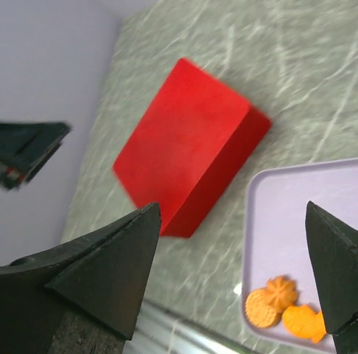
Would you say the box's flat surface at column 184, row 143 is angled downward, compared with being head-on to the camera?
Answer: no
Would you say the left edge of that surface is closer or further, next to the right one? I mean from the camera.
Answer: further
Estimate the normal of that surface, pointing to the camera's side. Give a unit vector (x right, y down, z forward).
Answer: [-0.70, -0.22, -0.68]
